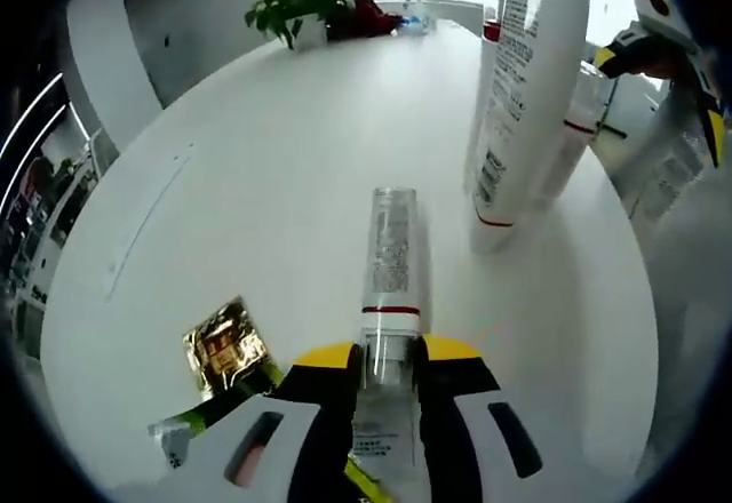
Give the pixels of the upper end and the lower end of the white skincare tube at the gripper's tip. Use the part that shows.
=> (393, 188) and (388, 390)
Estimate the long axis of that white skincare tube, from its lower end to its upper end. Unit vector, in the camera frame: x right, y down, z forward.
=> x=0.07, y=-0.85, z=0.51
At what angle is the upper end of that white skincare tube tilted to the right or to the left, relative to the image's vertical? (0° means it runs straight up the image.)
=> 2° right
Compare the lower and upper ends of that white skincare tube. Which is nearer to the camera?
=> lower
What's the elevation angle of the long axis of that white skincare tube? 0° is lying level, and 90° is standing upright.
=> 1°
